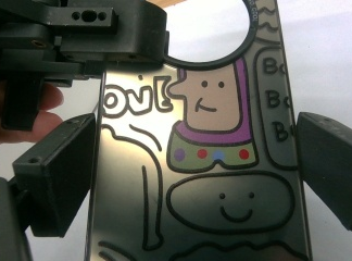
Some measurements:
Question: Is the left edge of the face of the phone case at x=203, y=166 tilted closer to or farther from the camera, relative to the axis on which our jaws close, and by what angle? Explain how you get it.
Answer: Normal (right, down, forward): [-0.07, -0.20, -0.98]
Line between the fingertips: [1.00, 0.01, -0.01]
Result: farther by 4°

